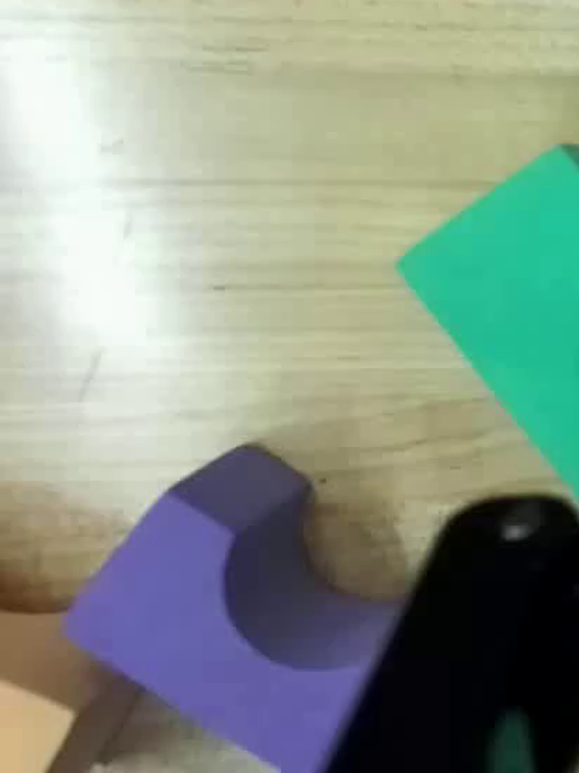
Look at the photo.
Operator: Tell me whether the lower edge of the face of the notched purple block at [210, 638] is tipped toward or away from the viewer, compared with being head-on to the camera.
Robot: Away.
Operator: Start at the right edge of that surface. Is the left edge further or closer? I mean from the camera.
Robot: Further.
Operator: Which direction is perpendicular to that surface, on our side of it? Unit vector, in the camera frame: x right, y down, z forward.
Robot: x=-0.37, y=0.17, z=-0.91
